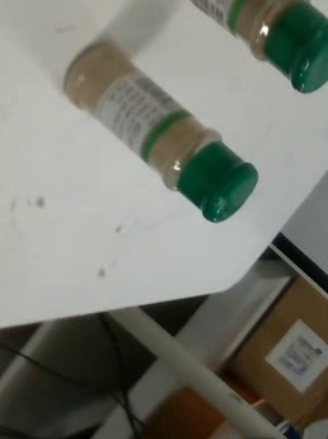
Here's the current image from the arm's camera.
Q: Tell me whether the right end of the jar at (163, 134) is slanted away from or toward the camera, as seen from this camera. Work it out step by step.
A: Ends: right (243, 203); left (75, 58)
Axis, left to right (right, down, forward): (0.69, 0.62, -0.37)
Result: toward the camera
